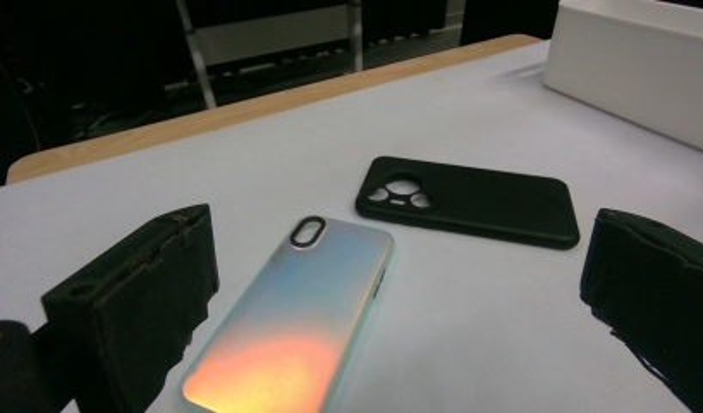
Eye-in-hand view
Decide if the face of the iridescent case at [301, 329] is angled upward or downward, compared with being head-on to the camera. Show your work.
Normal (right, down, forward): [-0.02, -0.74, -0.67]
Result: Up
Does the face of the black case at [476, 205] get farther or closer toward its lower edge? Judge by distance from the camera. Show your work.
Normal (right, down, forward): [-0.03, -0.75, -0.66]
Result: Closer
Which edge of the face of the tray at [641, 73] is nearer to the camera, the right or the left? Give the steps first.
Normal (right, down, forward): [-0.85, 0.40, -0.33]
Result: Right
